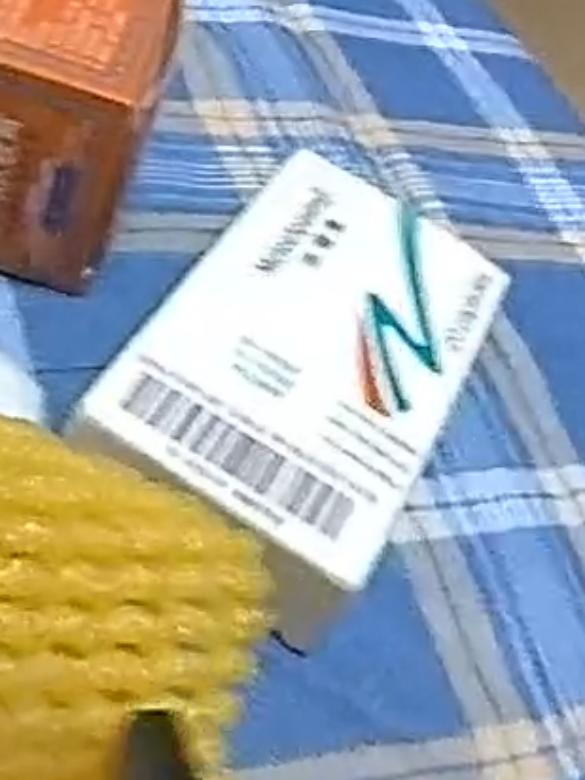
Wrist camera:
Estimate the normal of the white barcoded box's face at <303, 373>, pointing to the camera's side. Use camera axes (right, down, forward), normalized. [0.37, -0.62, -0.69]
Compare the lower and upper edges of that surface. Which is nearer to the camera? the lower edge
